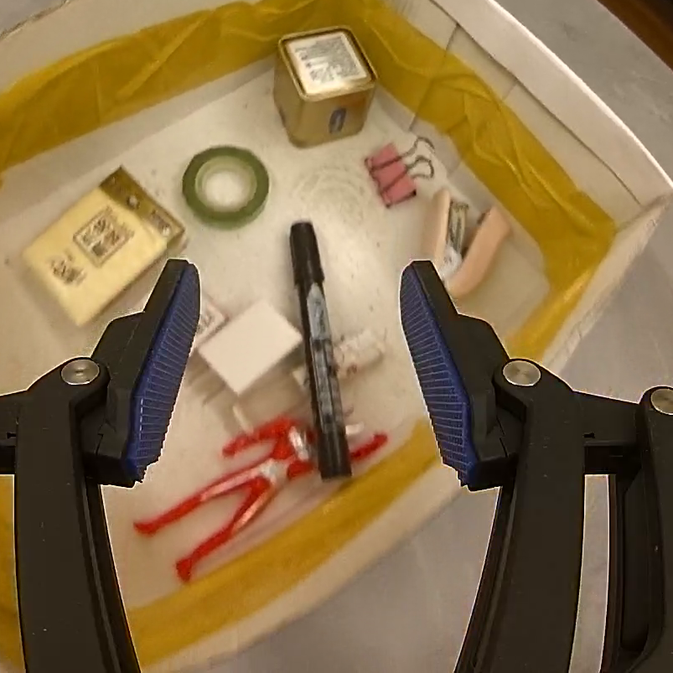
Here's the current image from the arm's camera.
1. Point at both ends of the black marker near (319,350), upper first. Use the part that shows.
(301,222) and (337,477)
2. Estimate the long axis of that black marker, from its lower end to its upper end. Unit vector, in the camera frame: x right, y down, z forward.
(-0.15, -0.95, 0.28)
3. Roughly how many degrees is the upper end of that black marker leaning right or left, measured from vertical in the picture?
8 degrees left
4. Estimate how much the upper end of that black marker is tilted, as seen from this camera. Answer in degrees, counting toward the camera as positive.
-16
